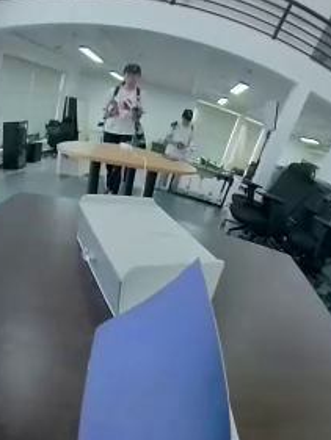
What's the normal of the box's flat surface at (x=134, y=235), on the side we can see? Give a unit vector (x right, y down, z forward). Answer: x=0.18, y=-0.92, z=-0.34
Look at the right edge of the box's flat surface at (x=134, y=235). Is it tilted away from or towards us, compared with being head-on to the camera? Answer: away
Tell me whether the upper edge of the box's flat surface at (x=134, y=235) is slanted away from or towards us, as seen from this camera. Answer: away
